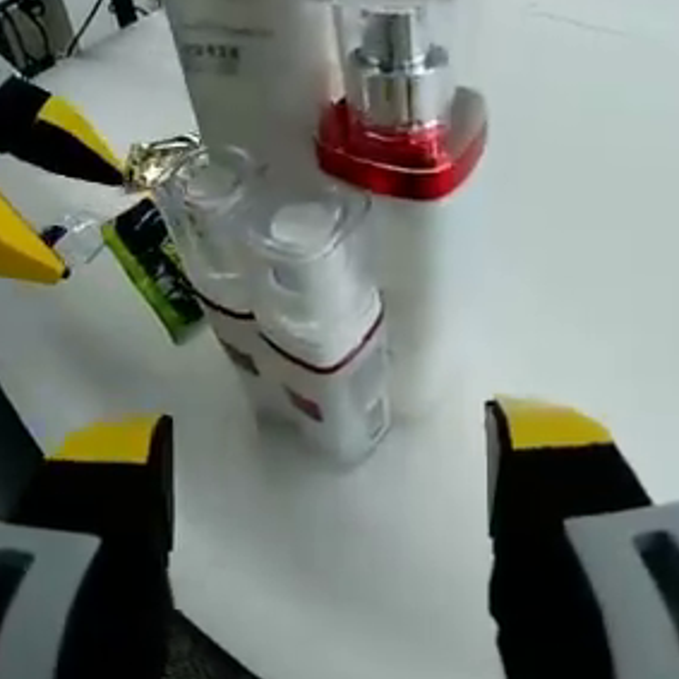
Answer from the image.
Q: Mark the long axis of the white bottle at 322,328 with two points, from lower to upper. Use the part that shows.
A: 350,464 and 296,190
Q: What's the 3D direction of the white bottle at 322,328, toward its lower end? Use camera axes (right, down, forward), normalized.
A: [0.10, 0.62, 0.78]
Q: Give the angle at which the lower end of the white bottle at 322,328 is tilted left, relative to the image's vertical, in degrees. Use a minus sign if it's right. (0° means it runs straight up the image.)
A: -11
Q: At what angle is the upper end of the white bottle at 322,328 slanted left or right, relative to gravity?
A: 2° right
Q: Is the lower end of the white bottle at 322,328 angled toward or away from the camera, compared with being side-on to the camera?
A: away from the camera
